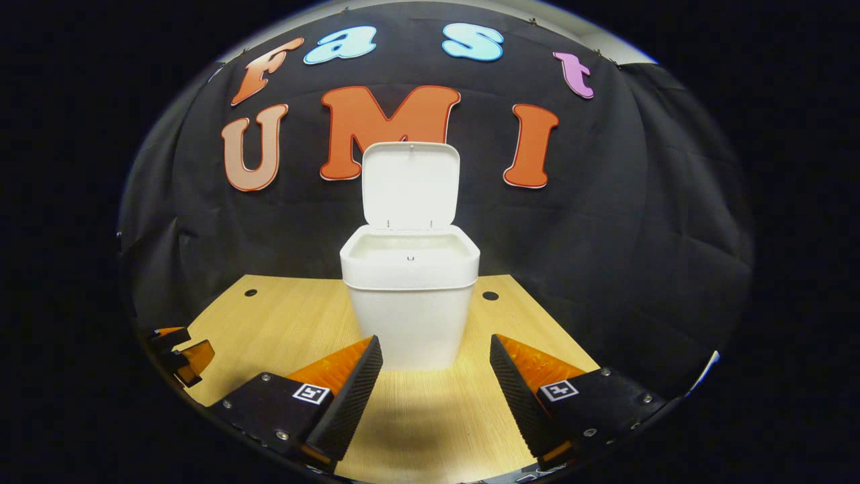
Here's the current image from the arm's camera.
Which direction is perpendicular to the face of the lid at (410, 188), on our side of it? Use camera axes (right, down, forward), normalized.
x=0.08, y=0.38, z=-0.92
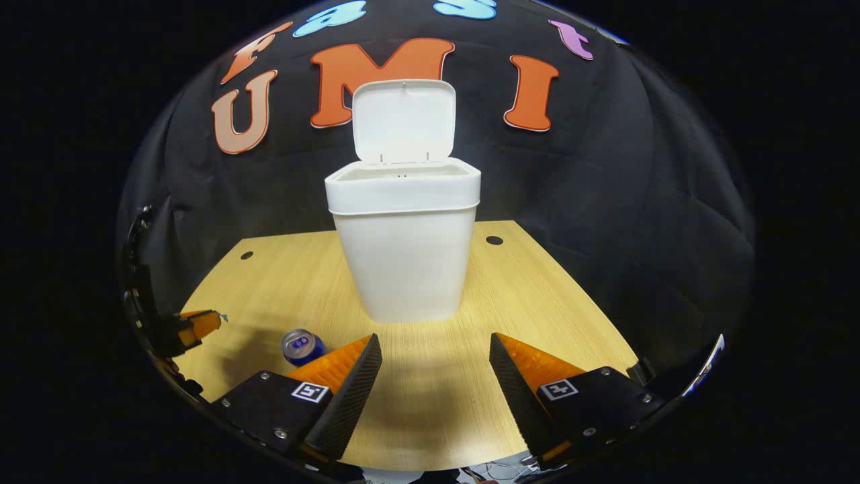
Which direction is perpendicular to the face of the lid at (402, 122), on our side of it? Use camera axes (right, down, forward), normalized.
x=0.10, y=0.58, z=-0.81
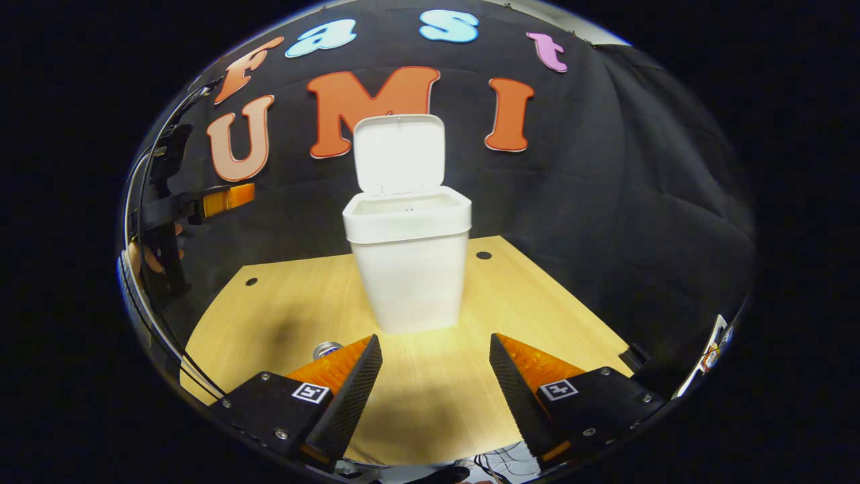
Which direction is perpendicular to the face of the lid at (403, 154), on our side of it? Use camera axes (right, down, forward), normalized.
x=0.19, y=0.48, z=-0.86
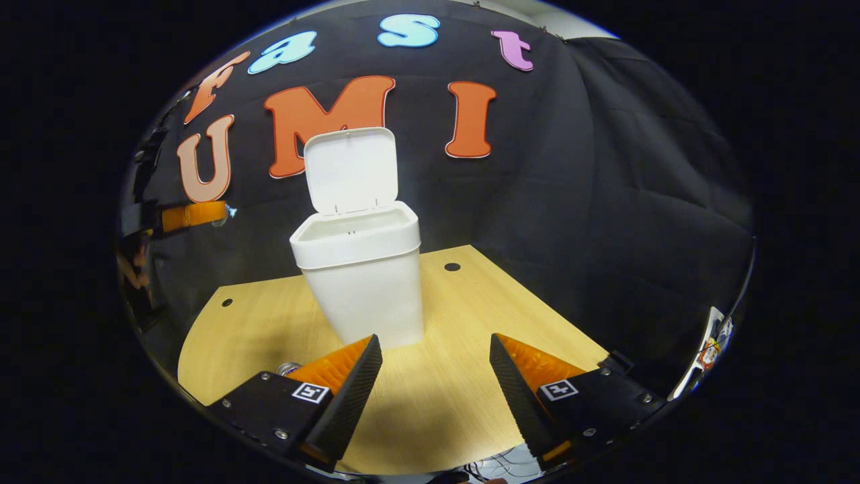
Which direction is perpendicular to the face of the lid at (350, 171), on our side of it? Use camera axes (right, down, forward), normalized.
x=0.30, y=0.43, z=-0.85
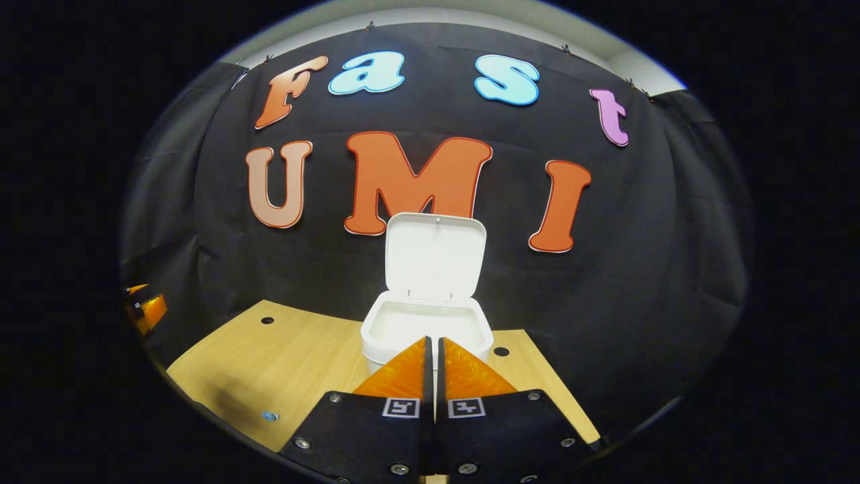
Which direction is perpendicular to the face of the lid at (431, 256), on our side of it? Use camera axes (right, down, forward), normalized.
x=-0.05, y=0.23, z=-0.97
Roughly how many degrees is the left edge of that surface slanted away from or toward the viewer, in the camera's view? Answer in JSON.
{"direction": "away", "degrees": 2}
